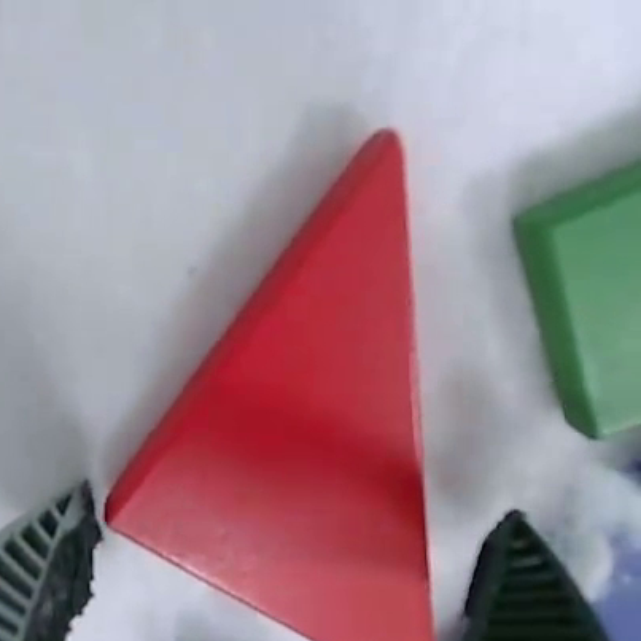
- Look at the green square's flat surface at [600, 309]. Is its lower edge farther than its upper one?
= yes
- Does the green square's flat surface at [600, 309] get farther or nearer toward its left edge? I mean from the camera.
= nearer
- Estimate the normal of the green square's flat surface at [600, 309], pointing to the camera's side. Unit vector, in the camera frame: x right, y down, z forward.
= [0.23, 0.26, -0.94]
